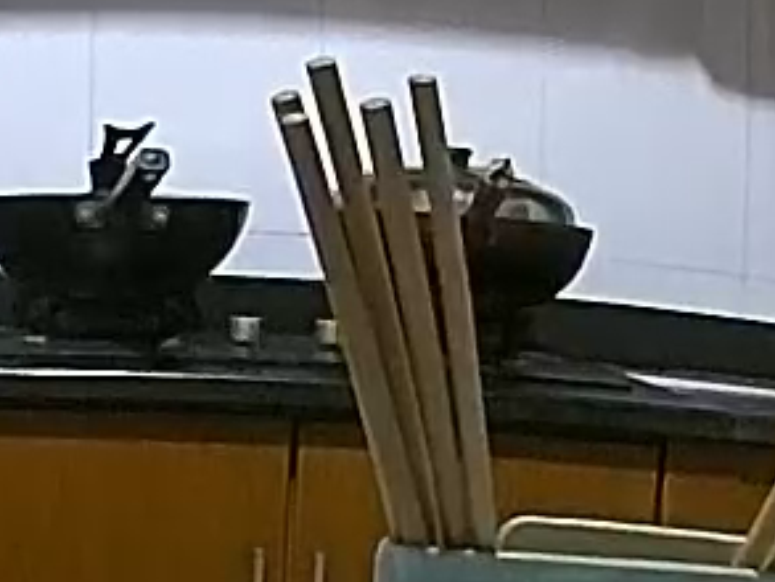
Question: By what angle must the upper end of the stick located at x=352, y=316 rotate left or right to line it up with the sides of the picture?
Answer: turn it right by 16 deg

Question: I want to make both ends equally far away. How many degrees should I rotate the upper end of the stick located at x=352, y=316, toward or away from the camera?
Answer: turn it away from the camera by 22 deg

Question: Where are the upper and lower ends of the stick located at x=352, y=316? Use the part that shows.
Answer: x=284, y=91 and x=413, y=544

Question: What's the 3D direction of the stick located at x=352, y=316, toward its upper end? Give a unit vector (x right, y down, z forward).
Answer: (-0.23, -0.90, -0.36)

